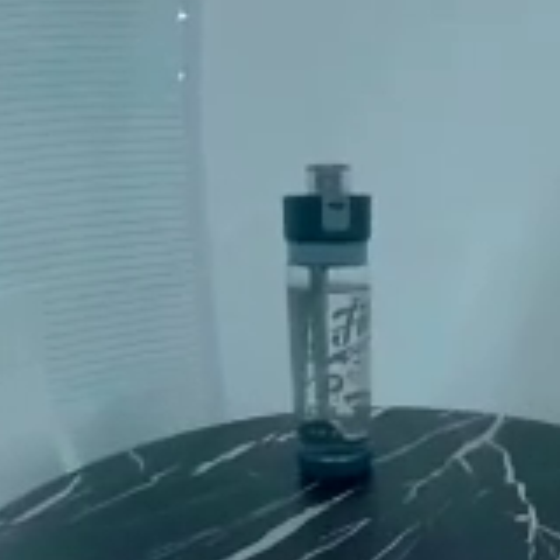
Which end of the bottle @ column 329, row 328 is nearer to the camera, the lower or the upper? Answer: The upper end
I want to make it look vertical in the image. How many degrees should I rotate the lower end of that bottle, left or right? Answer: Turn it 2 degrees left
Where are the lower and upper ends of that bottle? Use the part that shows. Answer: column 335, row 482 and column 325, row 166
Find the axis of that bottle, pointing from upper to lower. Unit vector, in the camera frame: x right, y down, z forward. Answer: (0.05, 0.99, 0.14)
